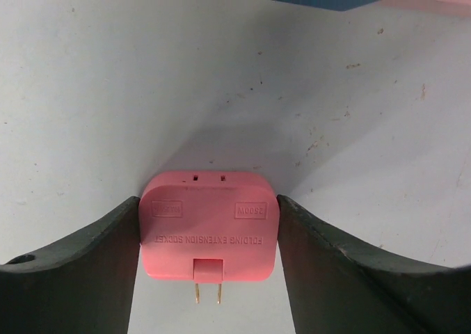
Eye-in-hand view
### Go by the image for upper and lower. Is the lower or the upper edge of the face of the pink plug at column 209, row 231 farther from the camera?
The lower edge.

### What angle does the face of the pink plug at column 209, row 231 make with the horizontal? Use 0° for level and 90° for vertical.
6 degrees.

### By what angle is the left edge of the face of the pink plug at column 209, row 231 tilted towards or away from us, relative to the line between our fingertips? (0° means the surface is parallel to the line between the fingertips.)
0 degrees.

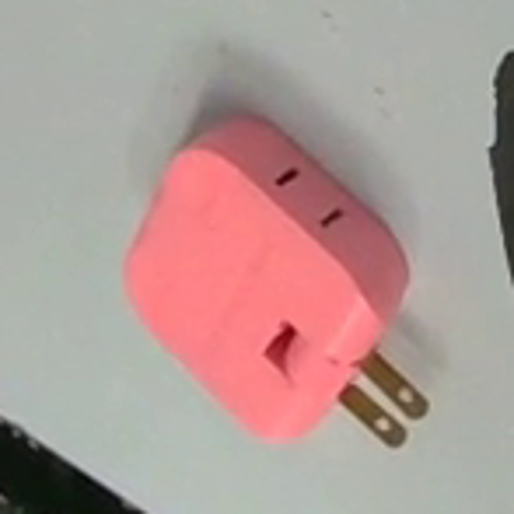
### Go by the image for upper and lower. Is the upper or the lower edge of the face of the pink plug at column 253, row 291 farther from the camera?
The lower edge.

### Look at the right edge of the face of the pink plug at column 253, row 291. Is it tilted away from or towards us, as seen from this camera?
Towards us.

